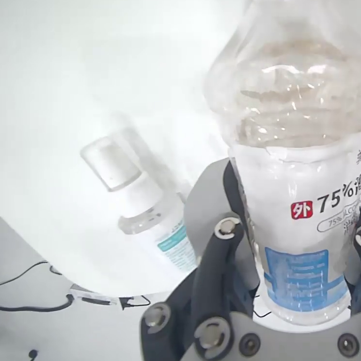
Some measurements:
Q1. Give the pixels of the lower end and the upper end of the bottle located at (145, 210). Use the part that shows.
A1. (188, 273) and (99, 139)

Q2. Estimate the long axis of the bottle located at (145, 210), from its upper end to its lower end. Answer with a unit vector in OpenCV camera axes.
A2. x=0.46, y=0.88, z=0.15

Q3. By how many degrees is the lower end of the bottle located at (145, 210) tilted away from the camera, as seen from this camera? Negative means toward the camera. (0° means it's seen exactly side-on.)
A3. 12

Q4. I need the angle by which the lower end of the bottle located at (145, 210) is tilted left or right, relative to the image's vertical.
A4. Right by 33°.

